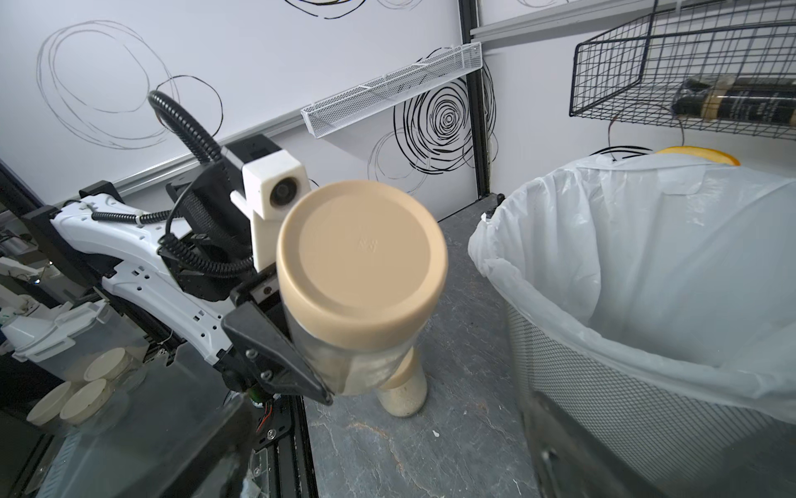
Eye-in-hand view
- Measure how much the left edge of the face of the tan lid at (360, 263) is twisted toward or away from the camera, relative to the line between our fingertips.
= toward the camera by 11 degrees
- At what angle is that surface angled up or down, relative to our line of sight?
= up by 29 degrees
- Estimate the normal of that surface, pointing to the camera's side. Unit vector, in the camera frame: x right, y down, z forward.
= (0.21, -0.52, -0.83)
